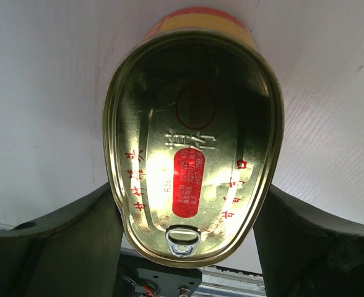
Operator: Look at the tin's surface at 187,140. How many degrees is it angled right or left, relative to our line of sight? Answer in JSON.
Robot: {"direction": "left", "degrees": 4}
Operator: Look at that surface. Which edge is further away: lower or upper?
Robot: lower
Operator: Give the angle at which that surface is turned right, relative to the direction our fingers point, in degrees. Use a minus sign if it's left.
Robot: -3
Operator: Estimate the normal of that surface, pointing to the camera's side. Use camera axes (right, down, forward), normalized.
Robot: x=-0.08, y=0.43, z=-0.90
